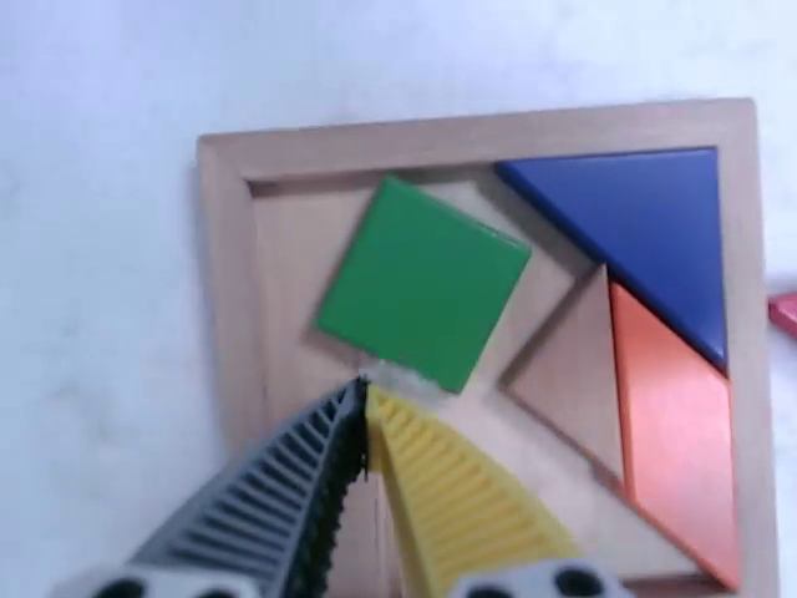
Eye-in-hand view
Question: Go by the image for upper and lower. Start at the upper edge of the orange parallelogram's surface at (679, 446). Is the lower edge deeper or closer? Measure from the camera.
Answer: Deeper.

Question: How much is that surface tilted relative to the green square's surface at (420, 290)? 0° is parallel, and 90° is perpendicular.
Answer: 4 degrees.

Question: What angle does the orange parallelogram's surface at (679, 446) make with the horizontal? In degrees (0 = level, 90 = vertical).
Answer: 4 degrees.

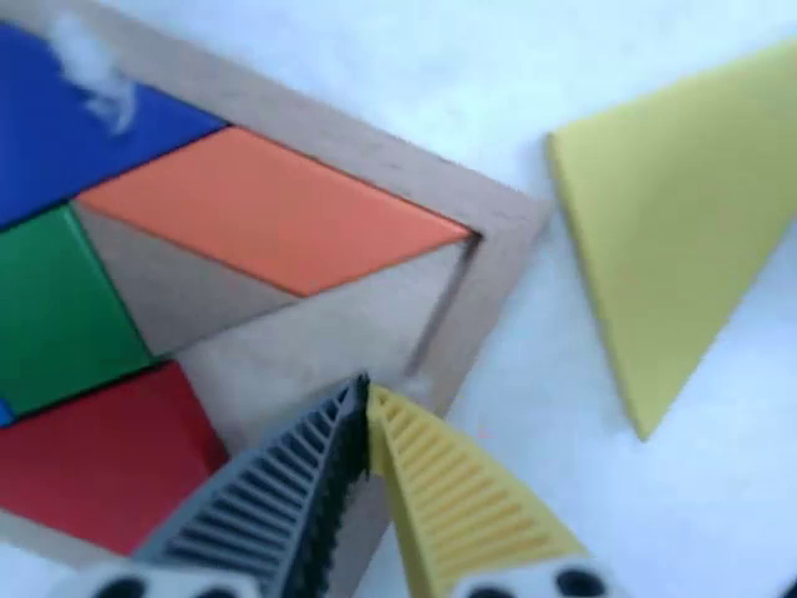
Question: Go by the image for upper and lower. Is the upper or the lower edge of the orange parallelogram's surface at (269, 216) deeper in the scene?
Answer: Lower.

